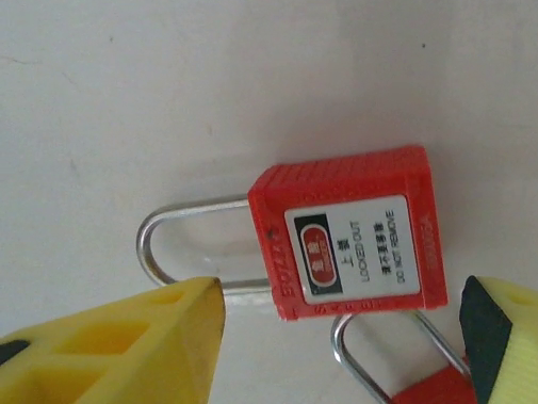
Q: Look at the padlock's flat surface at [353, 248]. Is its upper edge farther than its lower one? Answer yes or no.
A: No
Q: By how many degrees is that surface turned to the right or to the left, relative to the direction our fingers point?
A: 5 degrees left
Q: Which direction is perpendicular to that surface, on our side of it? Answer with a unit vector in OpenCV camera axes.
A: [-0.25, 0.39, -0.89]
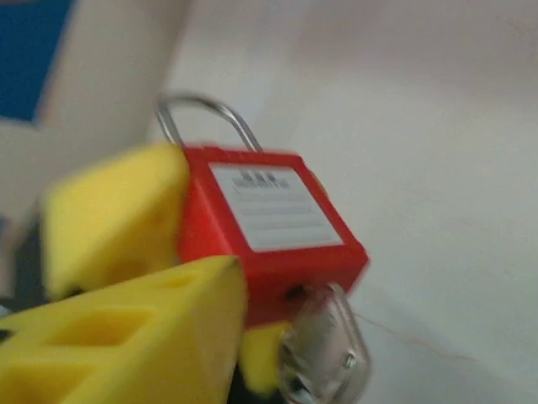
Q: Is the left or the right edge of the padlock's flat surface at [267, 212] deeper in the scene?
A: Right
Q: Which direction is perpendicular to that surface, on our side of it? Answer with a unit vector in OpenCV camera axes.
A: [0.33, -0.72, -0.61]
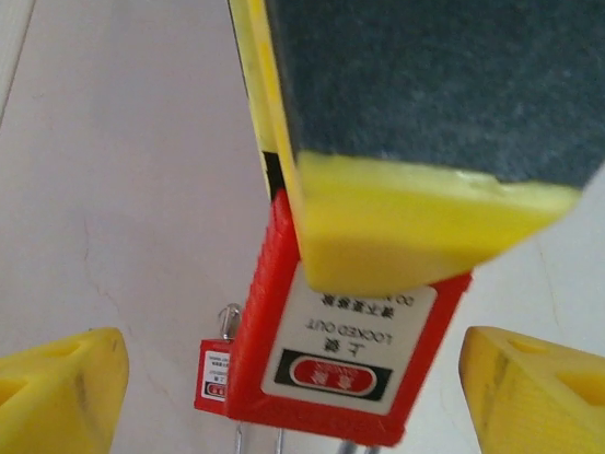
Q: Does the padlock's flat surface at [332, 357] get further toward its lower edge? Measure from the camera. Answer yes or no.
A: Yes
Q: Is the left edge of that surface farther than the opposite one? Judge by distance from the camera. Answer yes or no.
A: No
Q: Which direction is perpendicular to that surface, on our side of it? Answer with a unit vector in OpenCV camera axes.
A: [0.09, 0.37, -0.93]
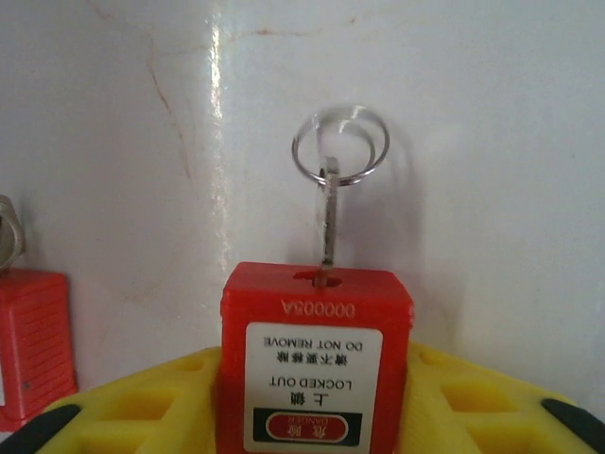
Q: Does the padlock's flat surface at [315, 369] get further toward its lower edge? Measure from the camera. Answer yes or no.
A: Yes
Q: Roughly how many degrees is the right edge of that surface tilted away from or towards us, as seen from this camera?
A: 0 degrees
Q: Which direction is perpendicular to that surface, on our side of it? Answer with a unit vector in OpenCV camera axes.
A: [-0.03, 0.18, -0.98]
